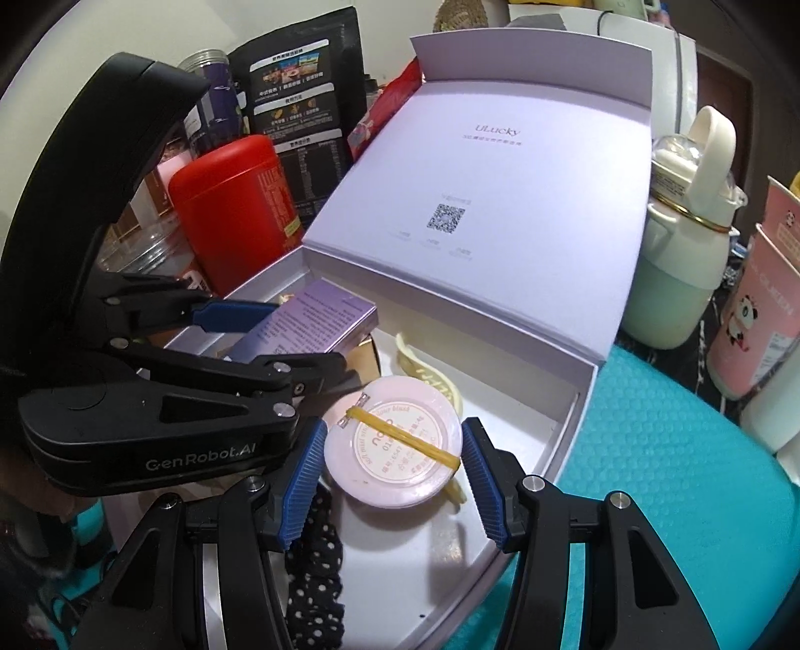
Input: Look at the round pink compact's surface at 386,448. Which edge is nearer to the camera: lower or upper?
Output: the lower edge
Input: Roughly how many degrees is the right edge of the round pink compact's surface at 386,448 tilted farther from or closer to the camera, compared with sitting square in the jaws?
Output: 5 degrees closer to the camera
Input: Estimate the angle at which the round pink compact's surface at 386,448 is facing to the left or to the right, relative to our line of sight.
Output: 6 degrees to the left
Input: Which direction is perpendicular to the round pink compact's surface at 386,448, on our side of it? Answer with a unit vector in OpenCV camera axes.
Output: [-0.07, -0.66, -0.75]
